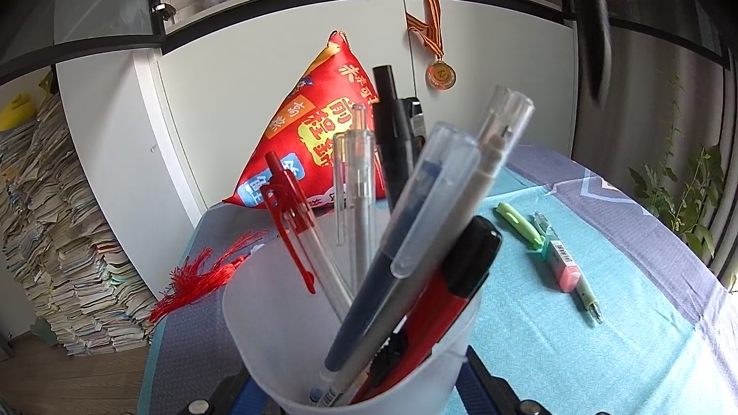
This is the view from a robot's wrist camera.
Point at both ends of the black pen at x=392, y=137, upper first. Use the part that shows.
x=383, y=65 and x=399, y=210

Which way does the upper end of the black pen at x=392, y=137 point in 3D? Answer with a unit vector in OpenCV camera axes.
(-0.11, -0.96, -0.26)

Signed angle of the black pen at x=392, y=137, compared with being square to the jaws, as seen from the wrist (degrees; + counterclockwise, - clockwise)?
8

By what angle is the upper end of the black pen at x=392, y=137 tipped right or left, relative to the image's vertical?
6° left

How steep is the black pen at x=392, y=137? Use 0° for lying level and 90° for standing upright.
76°

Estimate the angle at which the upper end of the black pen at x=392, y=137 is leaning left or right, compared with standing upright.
1° left

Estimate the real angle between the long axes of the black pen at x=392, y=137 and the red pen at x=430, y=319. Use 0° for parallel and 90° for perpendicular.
31°

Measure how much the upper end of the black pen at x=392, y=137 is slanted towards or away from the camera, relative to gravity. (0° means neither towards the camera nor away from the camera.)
14° away

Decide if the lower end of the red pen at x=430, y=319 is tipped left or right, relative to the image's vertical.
left

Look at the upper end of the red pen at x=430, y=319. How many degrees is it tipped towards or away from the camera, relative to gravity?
13° away

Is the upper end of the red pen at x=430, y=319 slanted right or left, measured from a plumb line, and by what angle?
30° right

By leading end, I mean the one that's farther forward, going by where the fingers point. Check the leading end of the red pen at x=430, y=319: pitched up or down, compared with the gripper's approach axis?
down

